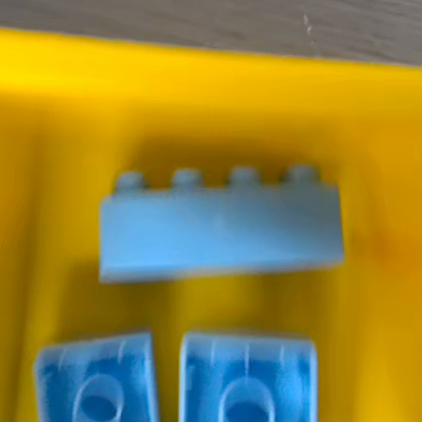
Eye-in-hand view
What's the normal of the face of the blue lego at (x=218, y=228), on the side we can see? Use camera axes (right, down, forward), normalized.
[0.03, -0.06, -1.00]
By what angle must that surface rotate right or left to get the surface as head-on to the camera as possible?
turn it 2 degrees left
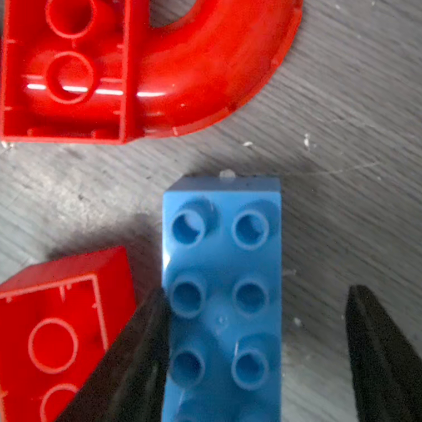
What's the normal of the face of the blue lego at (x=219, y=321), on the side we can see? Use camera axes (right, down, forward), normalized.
[-0.17, 0.22, -0.96]
